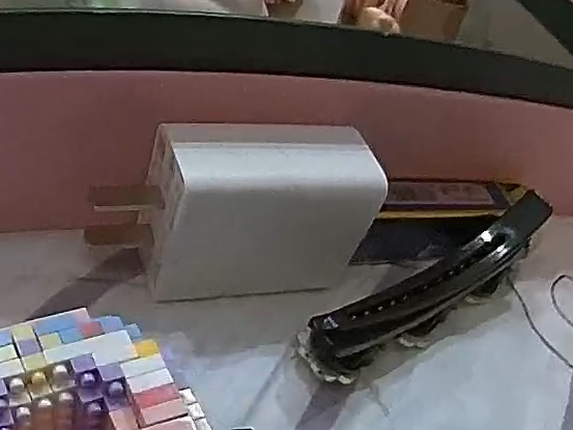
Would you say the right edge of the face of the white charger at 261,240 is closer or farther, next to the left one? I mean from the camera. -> farther
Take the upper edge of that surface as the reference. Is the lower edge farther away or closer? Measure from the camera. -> farther away
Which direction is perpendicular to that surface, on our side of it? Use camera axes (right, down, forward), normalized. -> (0.35, 0.68, -0.65)
